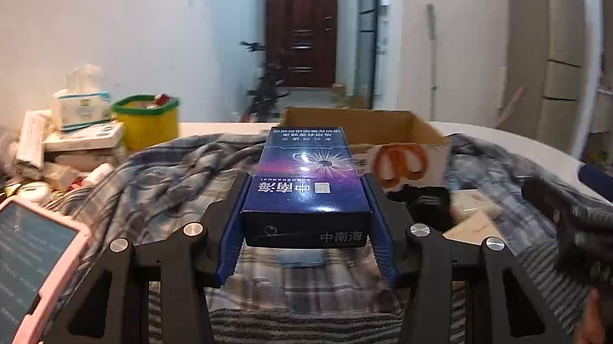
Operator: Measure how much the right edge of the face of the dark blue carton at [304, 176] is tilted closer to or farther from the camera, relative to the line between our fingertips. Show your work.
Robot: Normal (right, down, forward): x=0.02, y=-0.85, z=-0.53
Line between the fingertips: x=1.00, y=0.00, z=0.01
Result: farther from the camera by 1 degree
